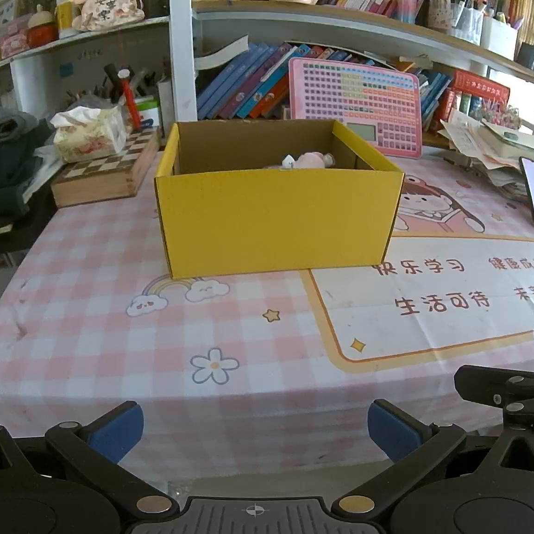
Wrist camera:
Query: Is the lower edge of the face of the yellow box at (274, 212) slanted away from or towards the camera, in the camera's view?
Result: Away from the camera.
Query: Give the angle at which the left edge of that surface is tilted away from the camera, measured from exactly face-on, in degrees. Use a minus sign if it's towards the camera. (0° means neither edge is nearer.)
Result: -12
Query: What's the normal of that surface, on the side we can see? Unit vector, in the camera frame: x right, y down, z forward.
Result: (0.16, 0.62, -0.77)
